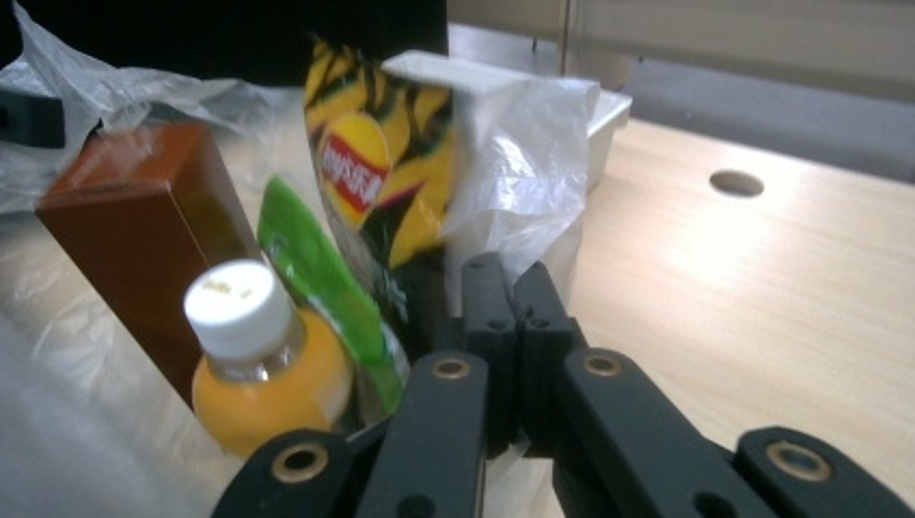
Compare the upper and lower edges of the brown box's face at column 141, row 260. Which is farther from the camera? the lower edge
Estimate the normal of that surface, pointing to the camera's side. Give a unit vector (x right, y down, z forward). [0.19, 0.62, -0.76]
